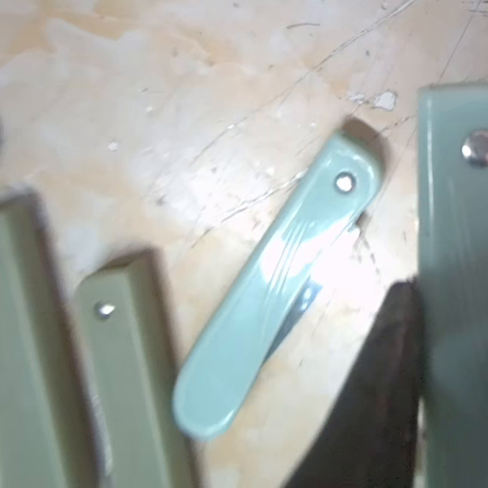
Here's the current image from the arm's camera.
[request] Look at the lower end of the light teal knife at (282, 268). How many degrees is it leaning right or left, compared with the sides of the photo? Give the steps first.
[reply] Ends: lower (179, 429); upper (361, 145)
Result: 33 deg left
